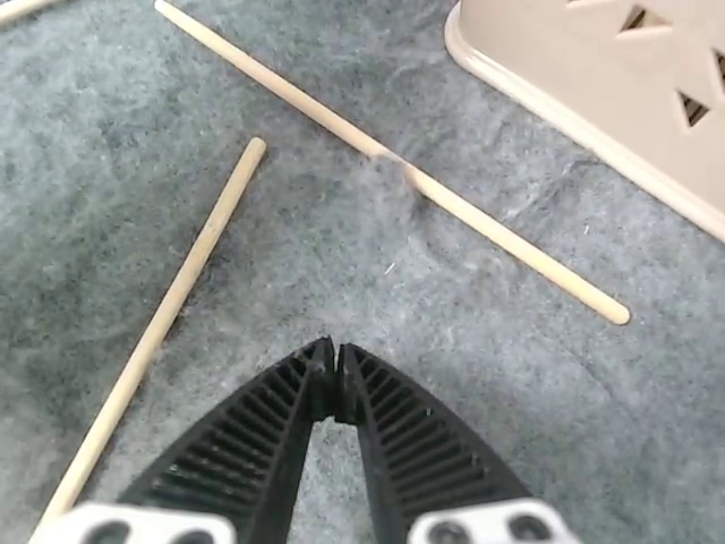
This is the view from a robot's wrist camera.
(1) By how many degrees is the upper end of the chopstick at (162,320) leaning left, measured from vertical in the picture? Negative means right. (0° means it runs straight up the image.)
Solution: -29
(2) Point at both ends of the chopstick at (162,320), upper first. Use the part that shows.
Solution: (262,140) and (43,541)
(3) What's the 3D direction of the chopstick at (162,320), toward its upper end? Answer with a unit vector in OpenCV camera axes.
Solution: (0.40, -0.88, 0.24)
